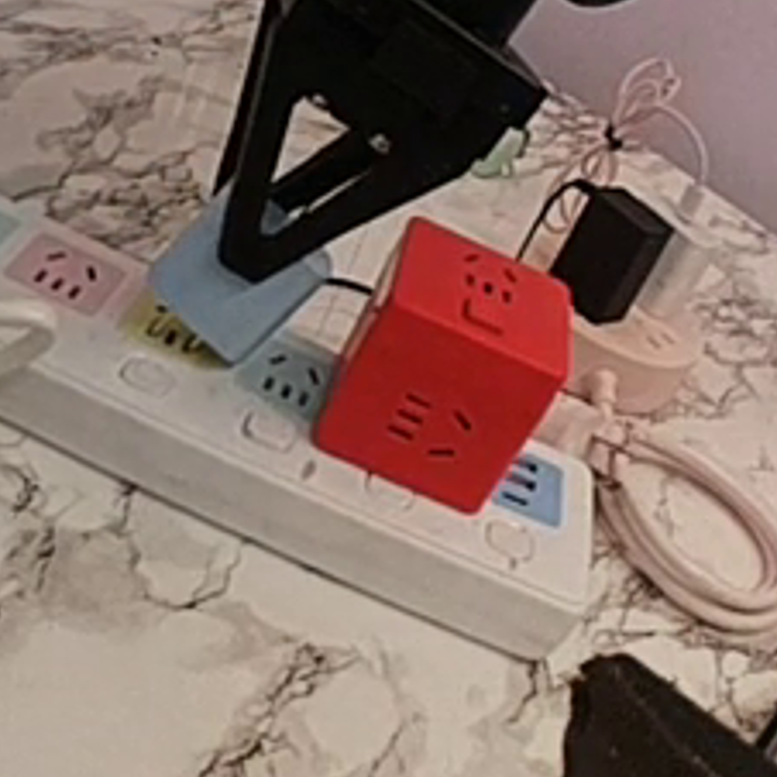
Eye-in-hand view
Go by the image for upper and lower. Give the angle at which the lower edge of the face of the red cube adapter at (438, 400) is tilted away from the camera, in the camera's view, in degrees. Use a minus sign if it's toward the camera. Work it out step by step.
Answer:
Normal (right, down, forward): [-0.18, 0.48, -0.86]
Result: 29
